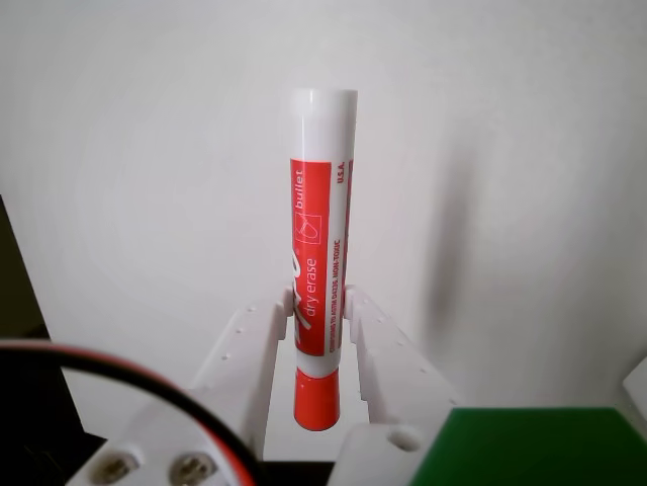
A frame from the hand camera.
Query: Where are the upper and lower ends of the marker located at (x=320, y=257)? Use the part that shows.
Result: (x=323, y=89) and (x=316, y=430)
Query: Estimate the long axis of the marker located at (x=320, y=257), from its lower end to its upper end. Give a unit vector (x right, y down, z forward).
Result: (0.02, -0.92, -0.40)
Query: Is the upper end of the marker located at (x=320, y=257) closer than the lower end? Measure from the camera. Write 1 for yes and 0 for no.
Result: 1
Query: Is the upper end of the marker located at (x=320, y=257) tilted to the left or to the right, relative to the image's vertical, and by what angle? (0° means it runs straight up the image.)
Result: 1 degree right
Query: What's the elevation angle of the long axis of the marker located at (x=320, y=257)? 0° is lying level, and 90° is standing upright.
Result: 3 degrees
